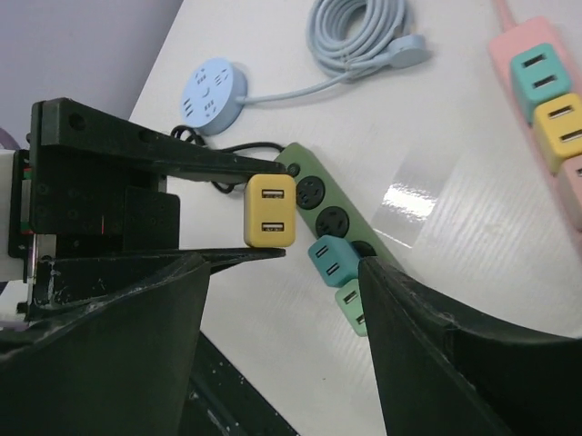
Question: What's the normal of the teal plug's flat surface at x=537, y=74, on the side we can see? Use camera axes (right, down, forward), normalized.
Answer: [-0.58, -0.19, -0.79]

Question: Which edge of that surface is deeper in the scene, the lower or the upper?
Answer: Upper

